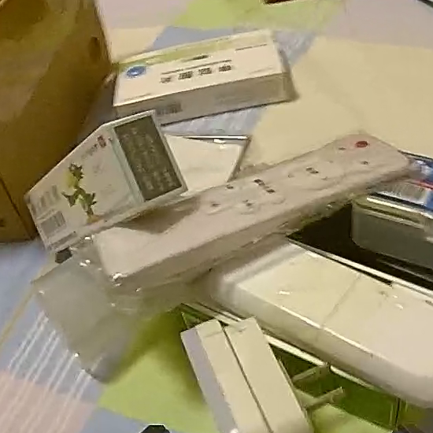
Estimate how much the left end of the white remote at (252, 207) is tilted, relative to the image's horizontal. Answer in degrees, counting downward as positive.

23

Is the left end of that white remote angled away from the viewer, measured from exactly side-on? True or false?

false

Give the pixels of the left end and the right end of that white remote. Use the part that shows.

(103, 273) and (403, 144)

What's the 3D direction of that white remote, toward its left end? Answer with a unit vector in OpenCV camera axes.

(-0.88, 0.38, -0.29)

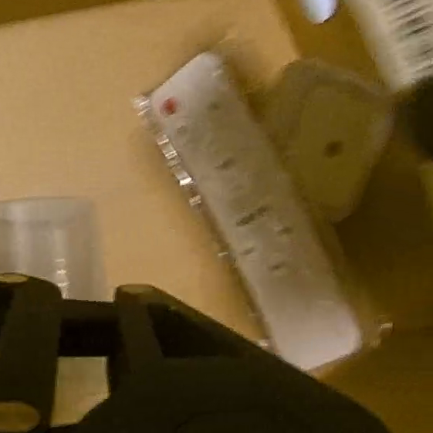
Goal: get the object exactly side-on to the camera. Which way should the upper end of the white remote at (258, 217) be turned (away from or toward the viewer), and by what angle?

turn it away from the viewer by 2°

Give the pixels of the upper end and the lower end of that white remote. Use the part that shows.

(177, 70) and (321, 371)

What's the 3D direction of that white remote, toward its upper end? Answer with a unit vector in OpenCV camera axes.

(-0.48, -0.87, 0.00)

